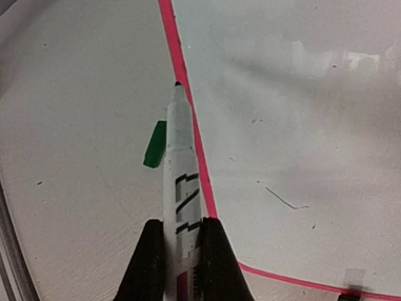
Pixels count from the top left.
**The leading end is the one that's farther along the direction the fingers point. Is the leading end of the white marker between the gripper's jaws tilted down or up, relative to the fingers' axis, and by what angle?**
up by 6 deg

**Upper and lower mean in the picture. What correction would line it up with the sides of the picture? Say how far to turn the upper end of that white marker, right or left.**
turn it right by 1 deg

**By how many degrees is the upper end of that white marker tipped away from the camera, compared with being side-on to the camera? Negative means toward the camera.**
38

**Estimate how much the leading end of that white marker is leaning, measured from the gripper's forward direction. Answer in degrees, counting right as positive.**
-1

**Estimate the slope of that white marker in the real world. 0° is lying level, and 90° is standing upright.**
21 deg

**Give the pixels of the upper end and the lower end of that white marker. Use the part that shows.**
(179, 83) and (183, 300)

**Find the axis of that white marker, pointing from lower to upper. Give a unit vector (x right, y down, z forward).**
x=-0.05, y=-0.75, z=0.66

